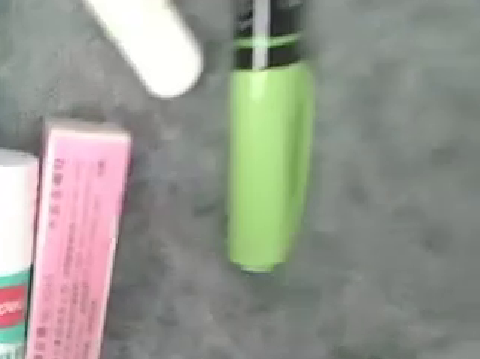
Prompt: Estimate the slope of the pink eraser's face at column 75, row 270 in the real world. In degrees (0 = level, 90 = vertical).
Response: 4 deg.

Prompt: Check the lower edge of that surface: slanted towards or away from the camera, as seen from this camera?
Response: Away from the camera.

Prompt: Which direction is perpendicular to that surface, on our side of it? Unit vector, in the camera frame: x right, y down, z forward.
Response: (0.30, 0.17, -0.94)

